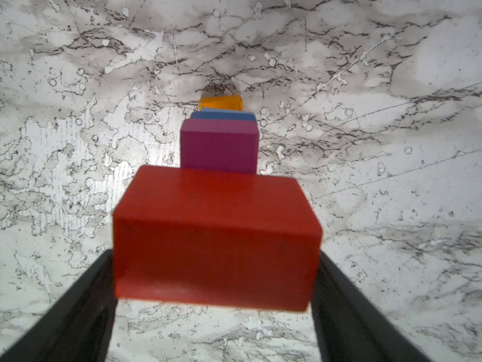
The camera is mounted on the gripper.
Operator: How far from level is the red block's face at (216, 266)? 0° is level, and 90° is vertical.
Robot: 2 degrees
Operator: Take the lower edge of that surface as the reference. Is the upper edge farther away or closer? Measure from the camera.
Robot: closer
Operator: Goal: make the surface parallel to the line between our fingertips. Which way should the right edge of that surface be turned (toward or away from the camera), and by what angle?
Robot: turn it away from the camera by 2 degrees
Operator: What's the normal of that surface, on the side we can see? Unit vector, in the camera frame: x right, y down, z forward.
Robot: x=0.06, y=0.47, z=-0.88
